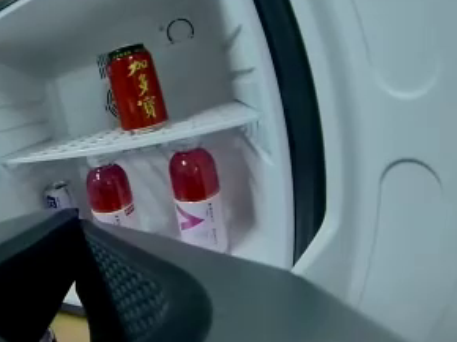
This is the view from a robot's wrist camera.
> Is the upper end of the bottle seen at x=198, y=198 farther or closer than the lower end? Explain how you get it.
Ends: upper x=186, y=145; lower x=208, y=254
Axis, lower to upper (right, down, forward): x=-0.20, y=-0.96, z=-0.20
Result: Closer.
